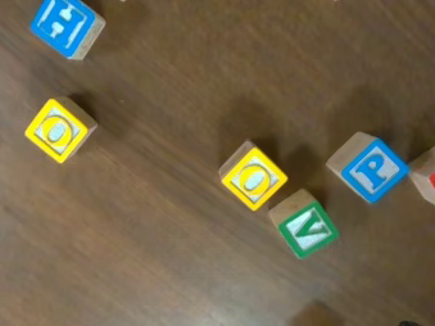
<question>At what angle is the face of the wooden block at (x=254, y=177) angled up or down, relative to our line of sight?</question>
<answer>14 degrees down</answer>
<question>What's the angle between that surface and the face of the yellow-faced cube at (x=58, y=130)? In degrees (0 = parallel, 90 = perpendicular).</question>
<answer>1 degree</answer>
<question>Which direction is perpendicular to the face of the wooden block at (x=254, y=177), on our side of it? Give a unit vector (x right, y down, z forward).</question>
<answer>[0.05, 0.20, -0.98]</answer>
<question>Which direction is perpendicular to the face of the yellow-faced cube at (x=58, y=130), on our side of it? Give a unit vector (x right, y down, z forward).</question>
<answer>[0.03, 0.19, -0.98]</answer>
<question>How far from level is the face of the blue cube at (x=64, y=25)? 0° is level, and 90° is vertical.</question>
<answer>1 degree</answer>
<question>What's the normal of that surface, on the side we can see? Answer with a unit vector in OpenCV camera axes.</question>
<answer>[0.06, 0.20, -0.98]</answer>
